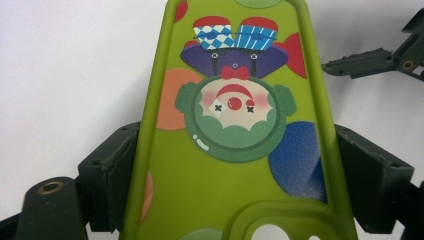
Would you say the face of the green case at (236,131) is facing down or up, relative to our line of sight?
Up.
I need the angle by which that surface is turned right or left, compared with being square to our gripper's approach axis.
0 degrees.
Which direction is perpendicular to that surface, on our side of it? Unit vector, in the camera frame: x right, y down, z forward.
x=0.00, y=-0.42, z=-0.91
